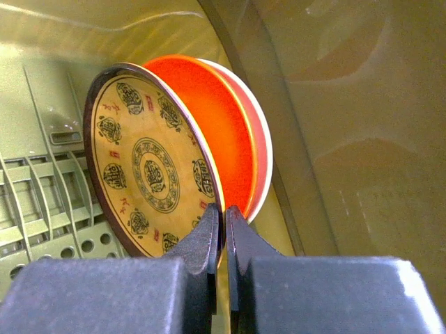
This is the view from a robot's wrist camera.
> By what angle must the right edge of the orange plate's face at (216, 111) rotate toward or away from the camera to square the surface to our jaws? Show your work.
Normal (right, down, forward): x=-0.27, y=0.09, z=-0.96
Line between the fingertips: x=1.00, y=-0.01, z=-0.01
Result: turn it away from the camera by 15°
